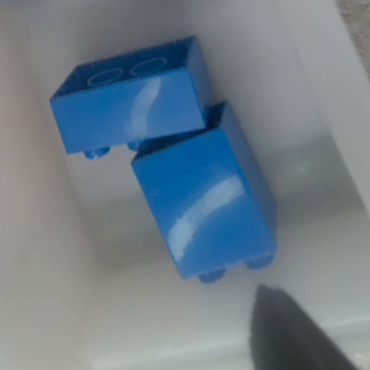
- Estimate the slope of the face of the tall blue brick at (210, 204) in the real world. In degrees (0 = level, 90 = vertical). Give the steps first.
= Normal (right, down, forward): (-0.17, 0.37, -0.91)
Up: (-0.19, 0.38, -0.91)
Result: 1°
